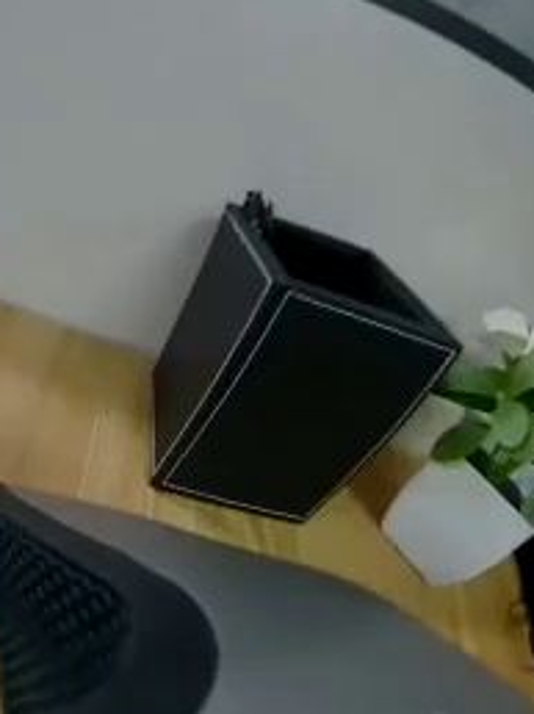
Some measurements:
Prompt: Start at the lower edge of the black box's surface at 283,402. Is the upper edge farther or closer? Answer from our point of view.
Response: closer

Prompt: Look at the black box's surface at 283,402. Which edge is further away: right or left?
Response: right

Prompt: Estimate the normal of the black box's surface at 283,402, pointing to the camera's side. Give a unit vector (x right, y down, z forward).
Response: (0.21, 0.60, -0.78)

